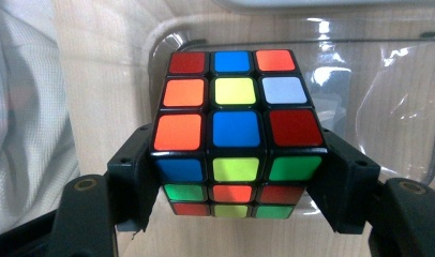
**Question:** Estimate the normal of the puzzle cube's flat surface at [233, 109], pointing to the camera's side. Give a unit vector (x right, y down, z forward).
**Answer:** (-0.02, -0.55, -0.84)

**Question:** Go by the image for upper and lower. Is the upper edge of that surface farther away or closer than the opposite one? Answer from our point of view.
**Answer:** Farther away.

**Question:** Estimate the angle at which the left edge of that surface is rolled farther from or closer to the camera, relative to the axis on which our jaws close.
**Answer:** 3 degrees farther from the camera.

